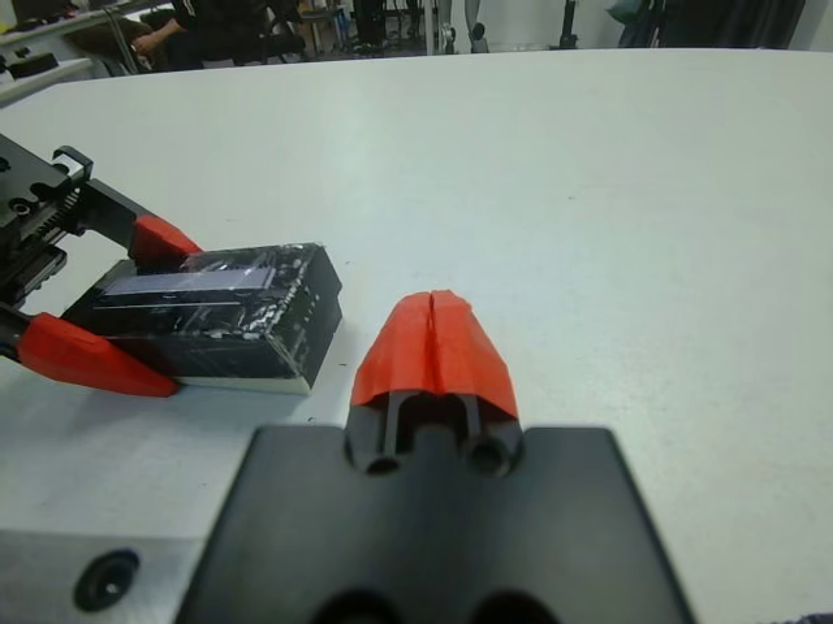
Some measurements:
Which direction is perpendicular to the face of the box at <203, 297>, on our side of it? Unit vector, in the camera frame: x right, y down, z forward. x=-0.20, y=-0.67, z=-0.71
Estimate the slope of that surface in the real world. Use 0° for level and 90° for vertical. 6 deg
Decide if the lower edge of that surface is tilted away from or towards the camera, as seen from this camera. Towards the camera
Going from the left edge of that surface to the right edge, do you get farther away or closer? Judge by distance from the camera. Closer
